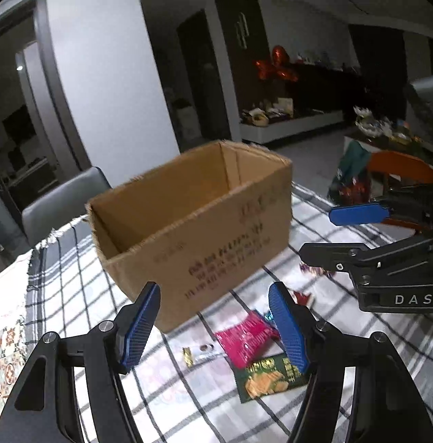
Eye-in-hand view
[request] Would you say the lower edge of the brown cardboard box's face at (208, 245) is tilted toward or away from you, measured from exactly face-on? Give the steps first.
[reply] Normal (right, down, forward): x=0.57, y=0.45, z=-0.69
Result: away from me
